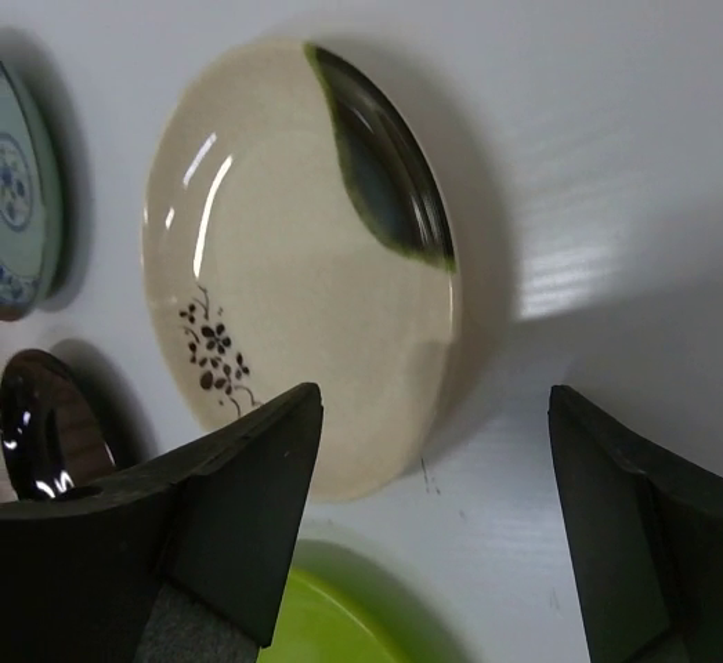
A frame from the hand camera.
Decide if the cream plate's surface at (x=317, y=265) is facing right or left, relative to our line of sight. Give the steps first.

Normal (right, down, forward): x=-0.67, y=0.19, z=-0.72
Result: Left.

